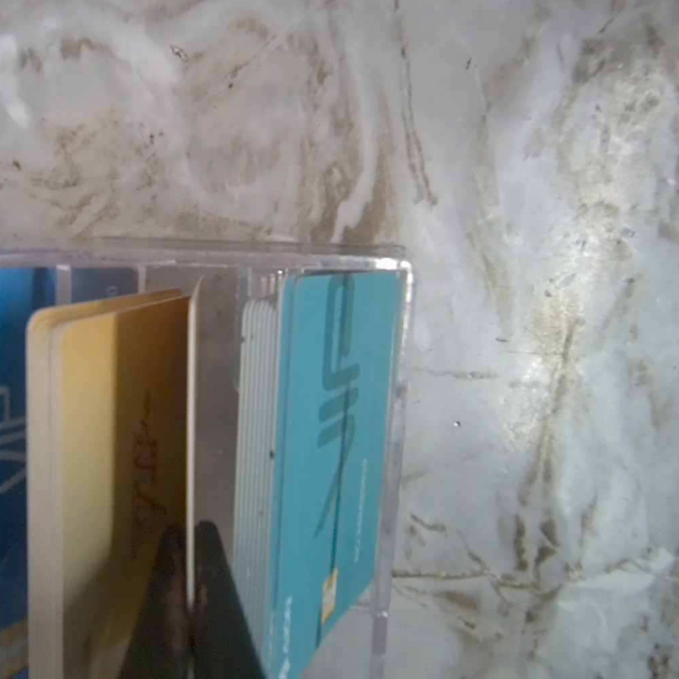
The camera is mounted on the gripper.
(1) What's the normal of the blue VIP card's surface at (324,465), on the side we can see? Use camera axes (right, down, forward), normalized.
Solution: [0.90, 0.16, -0.40]
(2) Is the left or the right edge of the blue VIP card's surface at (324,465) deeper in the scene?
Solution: right
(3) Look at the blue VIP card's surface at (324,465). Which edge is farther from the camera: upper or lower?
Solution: lower
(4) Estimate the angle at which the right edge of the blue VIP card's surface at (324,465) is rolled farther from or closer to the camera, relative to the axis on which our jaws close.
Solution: farther by 46°
